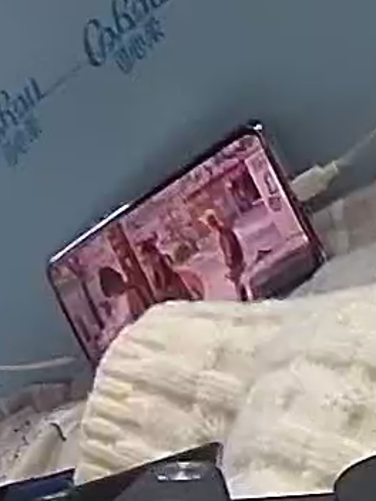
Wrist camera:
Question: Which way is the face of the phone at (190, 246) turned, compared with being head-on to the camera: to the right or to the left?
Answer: Left.

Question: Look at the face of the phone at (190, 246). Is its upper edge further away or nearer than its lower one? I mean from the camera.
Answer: Nearer.

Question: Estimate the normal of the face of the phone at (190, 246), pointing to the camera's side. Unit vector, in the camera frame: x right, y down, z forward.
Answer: [-0.57, 0.21, -0.79]

